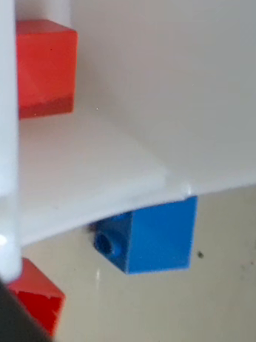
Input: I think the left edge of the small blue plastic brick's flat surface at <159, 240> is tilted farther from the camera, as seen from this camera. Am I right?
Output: no
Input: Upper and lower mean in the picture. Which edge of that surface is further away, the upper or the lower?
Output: the lower edge
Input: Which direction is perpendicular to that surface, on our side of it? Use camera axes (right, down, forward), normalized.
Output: [0.71, 0.38, -0.59]
